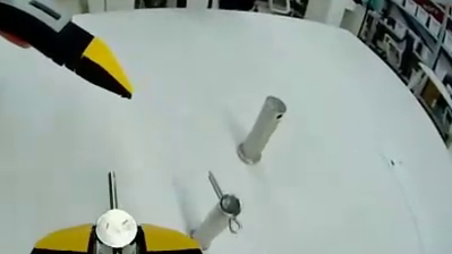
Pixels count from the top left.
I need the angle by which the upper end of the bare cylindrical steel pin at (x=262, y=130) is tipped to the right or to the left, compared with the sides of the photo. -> 30 deg right
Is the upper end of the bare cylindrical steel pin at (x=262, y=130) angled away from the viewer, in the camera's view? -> No
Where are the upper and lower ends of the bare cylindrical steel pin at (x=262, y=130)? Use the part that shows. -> (x=279, y=99) and (x=243, y=161)
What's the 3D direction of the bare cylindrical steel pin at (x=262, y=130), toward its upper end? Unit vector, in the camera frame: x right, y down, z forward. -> (0.32, -0.68, -0.65)
